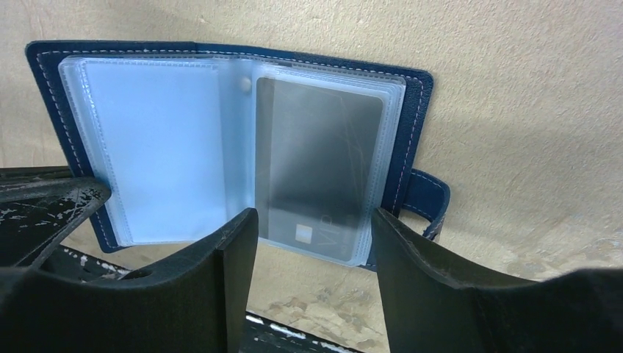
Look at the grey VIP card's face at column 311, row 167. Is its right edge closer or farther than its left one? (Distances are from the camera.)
Closer
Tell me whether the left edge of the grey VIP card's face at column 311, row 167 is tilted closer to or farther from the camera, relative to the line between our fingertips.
Farther
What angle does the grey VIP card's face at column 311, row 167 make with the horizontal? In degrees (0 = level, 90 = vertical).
2°
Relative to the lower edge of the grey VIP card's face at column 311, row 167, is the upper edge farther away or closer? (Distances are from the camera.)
Closer
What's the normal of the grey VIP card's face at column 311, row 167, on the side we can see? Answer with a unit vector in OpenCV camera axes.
x=-0.27, y=0.42, z=-0.86
